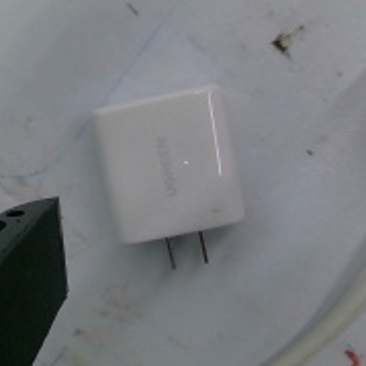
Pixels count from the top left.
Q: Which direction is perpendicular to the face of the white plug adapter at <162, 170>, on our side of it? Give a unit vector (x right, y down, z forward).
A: x=-0.03, y=0.06, z=-1.00
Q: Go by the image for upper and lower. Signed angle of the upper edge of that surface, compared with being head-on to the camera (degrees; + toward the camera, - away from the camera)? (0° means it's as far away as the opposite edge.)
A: 2
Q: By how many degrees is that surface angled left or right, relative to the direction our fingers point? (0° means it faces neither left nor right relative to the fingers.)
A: 1° left
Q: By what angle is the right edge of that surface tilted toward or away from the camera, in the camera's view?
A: 4° toward
